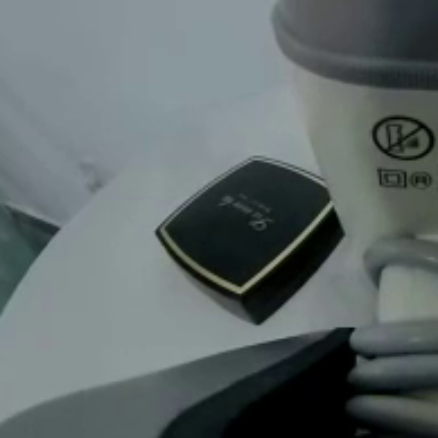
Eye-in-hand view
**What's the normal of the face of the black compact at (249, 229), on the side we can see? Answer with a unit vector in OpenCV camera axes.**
[-0.36, -0.65, -0.67]

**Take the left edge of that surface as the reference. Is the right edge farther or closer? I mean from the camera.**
closer

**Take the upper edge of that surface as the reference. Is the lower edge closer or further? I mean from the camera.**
closer

